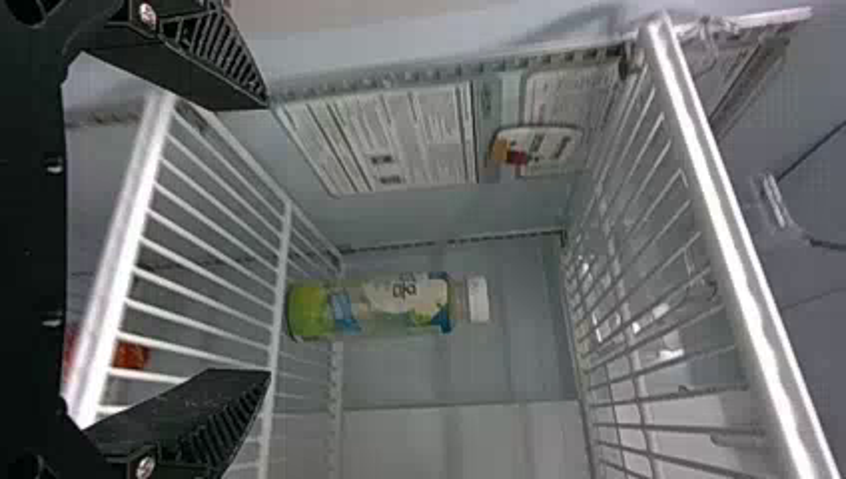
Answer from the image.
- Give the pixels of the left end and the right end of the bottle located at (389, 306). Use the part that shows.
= (286, 315) and (487, 297)
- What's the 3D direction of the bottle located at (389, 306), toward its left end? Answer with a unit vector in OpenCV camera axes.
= [-0.99, 0.10, 0.06]
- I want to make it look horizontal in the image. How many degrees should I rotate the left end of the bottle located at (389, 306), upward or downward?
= Turn it 5 deg up
